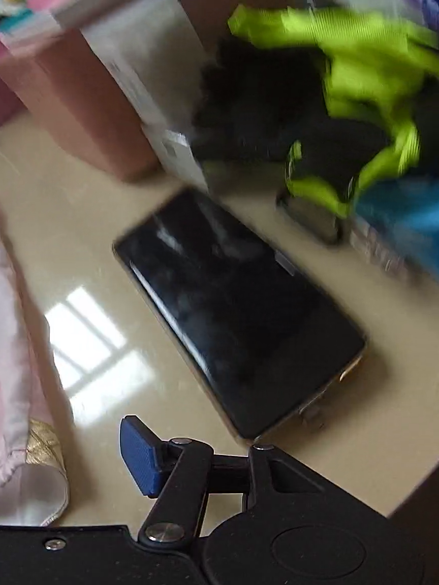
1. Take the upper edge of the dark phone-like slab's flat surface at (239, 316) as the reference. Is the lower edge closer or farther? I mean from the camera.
closer
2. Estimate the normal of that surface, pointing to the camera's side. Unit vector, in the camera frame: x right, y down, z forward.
[-0.28, -0.54, -0.79]
